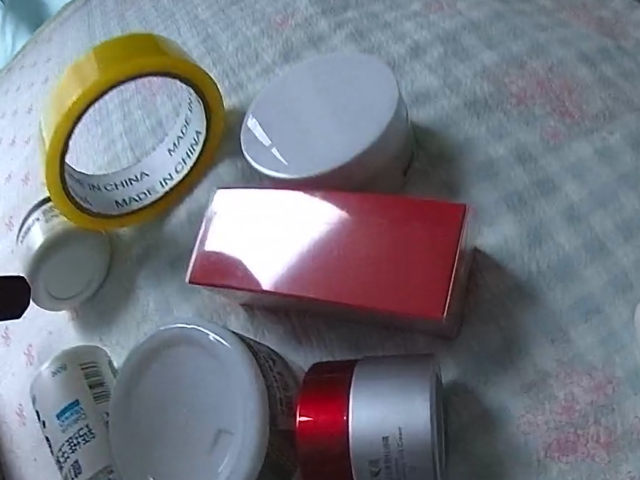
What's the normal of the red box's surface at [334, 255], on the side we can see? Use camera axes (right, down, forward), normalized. [-0.38, -0.36, -0.85]
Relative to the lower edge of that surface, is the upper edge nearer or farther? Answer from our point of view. Farther.
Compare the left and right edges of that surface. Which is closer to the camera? Right.
